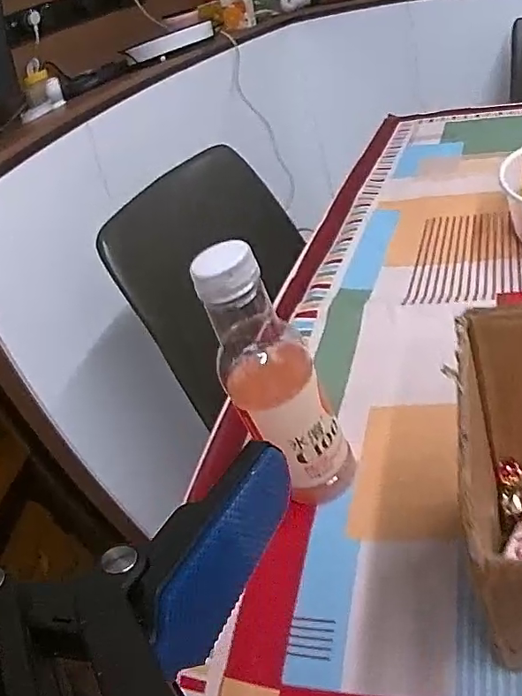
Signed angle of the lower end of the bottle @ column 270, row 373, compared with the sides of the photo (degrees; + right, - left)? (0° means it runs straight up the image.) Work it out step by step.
Ends: lower column 339, row 494; upper column 211, row 246
Result: 27
